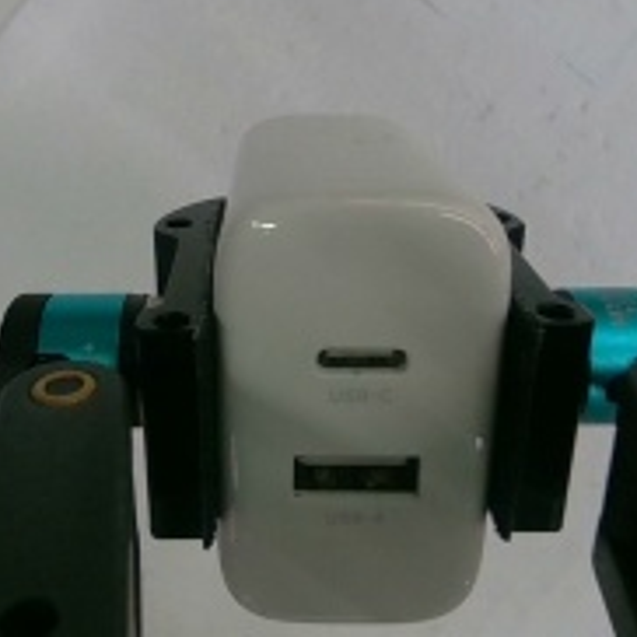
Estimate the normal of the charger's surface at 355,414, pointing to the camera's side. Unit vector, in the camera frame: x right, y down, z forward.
x=0.08, y=0.38, z=-0.92

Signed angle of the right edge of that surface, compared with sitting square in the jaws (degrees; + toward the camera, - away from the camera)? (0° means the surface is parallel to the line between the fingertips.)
1

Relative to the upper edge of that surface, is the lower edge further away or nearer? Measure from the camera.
further away

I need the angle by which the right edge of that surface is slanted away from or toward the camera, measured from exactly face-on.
8 deg away

